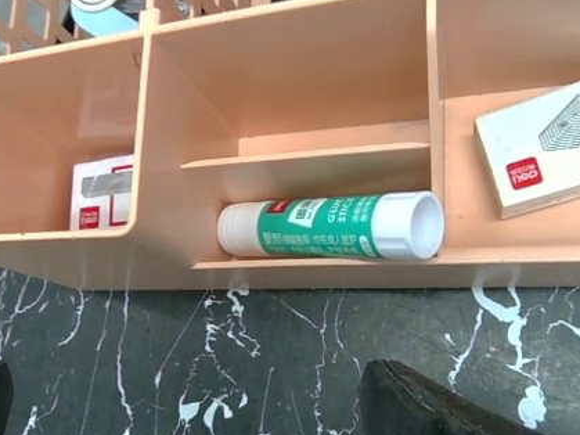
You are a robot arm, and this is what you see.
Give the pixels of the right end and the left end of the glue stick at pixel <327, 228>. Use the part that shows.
<443, 223> and <217, 233>
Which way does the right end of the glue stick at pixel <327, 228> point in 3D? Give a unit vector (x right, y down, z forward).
x=0.76, y=-0.04, z=-0.65
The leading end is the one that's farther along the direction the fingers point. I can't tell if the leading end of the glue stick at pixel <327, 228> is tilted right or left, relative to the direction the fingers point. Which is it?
left
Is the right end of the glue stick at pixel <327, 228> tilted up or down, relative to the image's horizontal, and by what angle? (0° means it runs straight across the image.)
2° up
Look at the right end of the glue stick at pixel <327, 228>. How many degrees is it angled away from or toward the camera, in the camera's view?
38° toward
